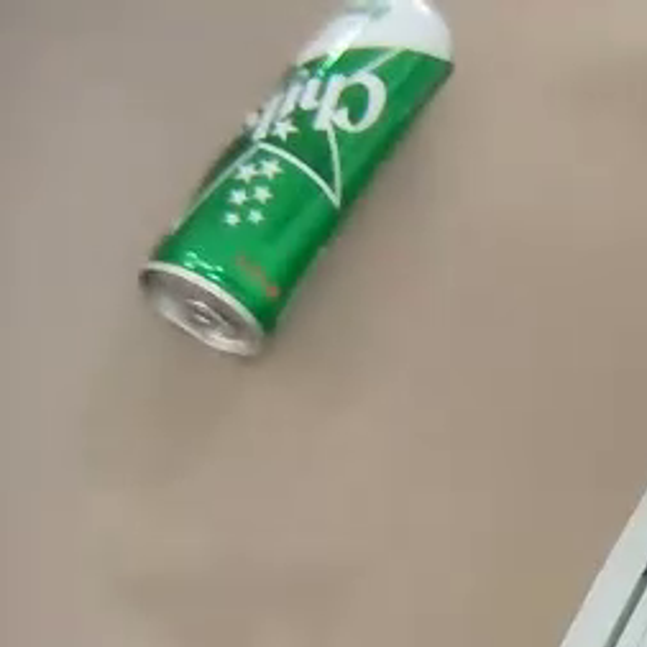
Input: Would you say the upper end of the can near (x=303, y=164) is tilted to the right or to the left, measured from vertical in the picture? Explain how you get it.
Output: Ends: upper (x=428, y=4); lower (x=194, y=336)
Result: Right.
